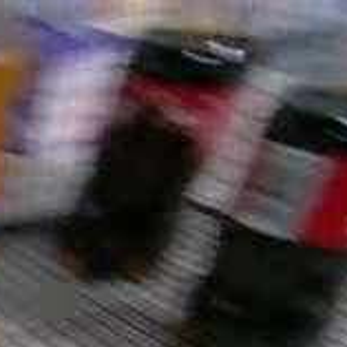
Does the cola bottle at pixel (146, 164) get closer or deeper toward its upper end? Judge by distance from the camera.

closer

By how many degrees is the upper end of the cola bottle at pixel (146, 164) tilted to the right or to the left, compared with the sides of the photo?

24 deg to the right

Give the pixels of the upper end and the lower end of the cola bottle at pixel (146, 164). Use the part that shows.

(206, 31) and (94, 280)

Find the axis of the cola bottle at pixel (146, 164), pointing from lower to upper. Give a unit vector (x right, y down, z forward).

[0.33, -0.91, -0.27]

